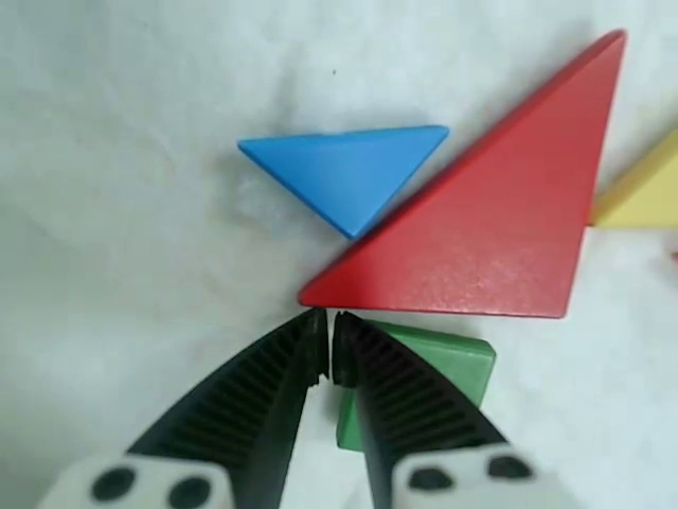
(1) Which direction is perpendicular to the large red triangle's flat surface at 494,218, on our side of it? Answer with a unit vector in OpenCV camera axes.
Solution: (0.04, 0.28, -0.96)
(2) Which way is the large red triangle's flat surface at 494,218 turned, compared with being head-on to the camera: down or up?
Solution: down
